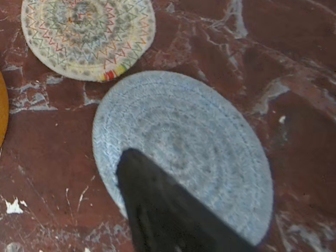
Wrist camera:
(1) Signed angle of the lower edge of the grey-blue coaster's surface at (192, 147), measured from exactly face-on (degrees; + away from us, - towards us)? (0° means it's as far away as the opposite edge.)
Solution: -3
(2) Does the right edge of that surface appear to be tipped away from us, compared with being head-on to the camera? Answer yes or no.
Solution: yes
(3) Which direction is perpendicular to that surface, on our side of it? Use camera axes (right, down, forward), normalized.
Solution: [0.34, -0.09, -0.93]
